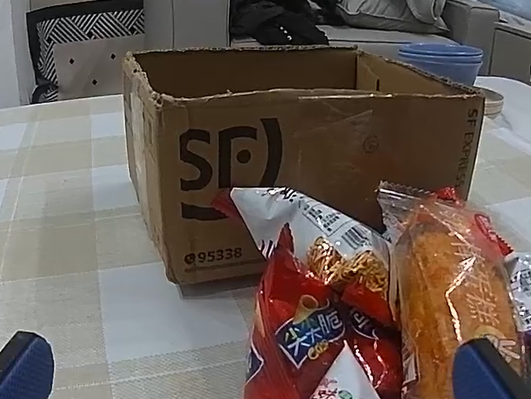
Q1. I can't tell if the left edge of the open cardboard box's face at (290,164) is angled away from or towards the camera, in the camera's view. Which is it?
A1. Towards.

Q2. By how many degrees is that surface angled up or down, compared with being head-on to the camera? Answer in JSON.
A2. {"direction": "down", "degrees": 23}

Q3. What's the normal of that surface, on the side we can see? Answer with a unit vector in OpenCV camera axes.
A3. (0.37, 0.42, -0.83)

